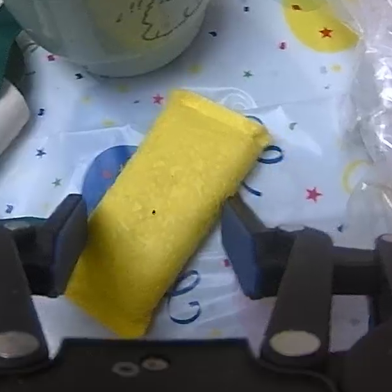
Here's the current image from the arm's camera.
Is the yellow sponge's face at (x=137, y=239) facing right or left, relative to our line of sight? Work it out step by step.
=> Normal (right, down, forward): (-0.11, -0.07, -0.99)
Result: left
